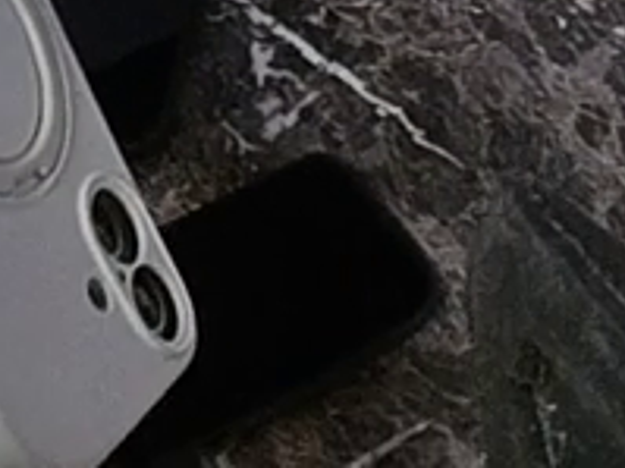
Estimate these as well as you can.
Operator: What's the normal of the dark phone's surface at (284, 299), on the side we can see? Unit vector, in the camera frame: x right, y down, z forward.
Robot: (0.10, -0.41, -0.91)
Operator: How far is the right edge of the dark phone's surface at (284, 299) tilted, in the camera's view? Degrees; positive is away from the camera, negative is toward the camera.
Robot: 5
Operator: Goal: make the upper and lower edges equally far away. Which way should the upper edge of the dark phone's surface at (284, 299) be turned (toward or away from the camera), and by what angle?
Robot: turn it 21 deg toward the camera
